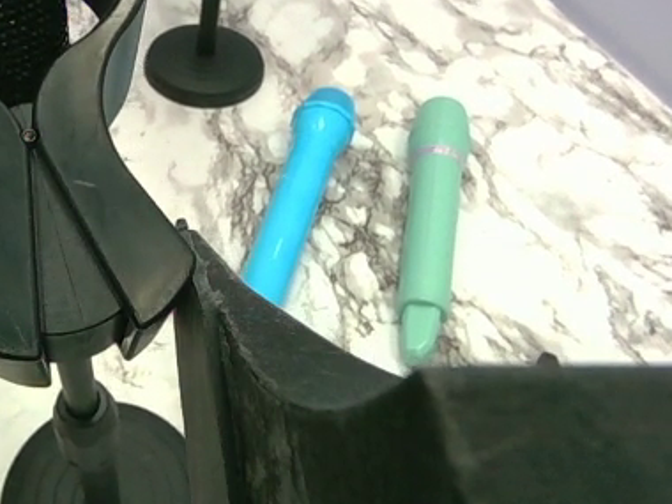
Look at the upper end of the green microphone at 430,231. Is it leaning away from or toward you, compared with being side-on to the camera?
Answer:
Away from me.
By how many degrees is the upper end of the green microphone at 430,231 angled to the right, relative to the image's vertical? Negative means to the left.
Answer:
4
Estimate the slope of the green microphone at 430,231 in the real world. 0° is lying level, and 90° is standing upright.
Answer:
4 degrees.
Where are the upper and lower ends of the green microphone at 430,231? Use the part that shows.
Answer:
440,97 and 420,368
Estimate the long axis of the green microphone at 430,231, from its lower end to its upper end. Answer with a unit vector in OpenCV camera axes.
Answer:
(0.15, -0.79, 0.59)
